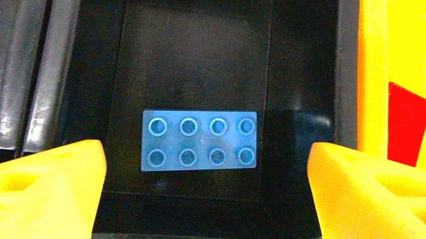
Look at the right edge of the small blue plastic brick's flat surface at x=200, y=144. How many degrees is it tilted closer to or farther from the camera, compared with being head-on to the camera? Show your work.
Normal (right, down, forward): x=0.17, y=0.05, z=-0.98
Result: Farther by 7 degrees.
